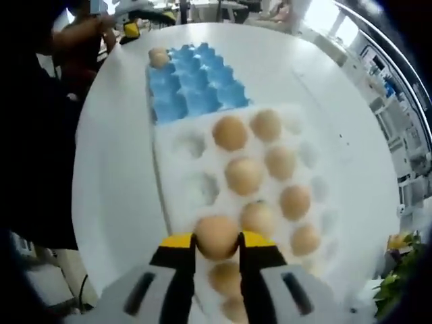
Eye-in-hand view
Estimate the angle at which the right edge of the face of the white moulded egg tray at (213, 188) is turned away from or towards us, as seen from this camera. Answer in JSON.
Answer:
{"direction": "away", "degrees": 1}
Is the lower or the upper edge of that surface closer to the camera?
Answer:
the lower edge
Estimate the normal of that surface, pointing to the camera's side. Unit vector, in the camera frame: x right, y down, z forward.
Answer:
(0.03, -0.32, -0.95)
